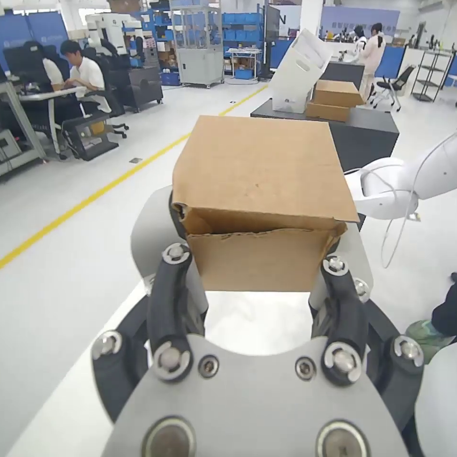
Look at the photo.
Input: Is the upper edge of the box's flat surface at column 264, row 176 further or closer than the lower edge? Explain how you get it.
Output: Normal (right, down, forward): (-0.06, -0.56, -0.82)
Result: Further
